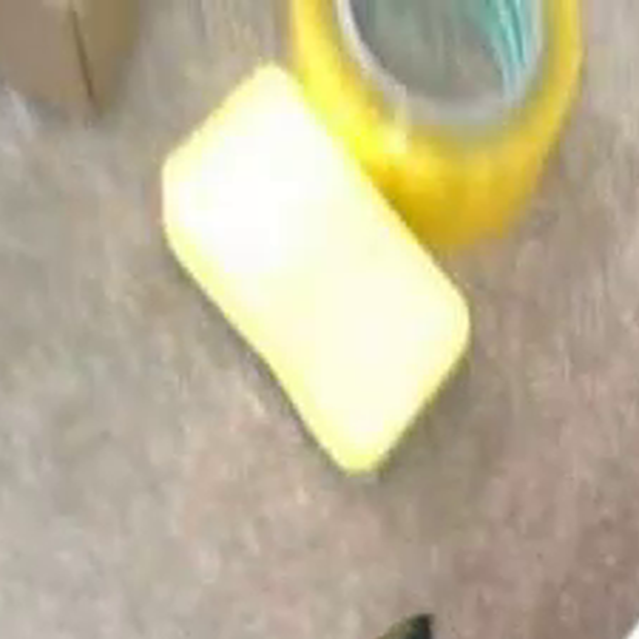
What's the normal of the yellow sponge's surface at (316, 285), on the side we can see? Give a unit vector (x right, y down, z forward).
(0.11, -0.39, -0.92)
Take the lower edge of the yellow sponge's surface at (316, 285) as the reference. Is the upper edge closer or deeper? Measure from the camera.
Deeper.
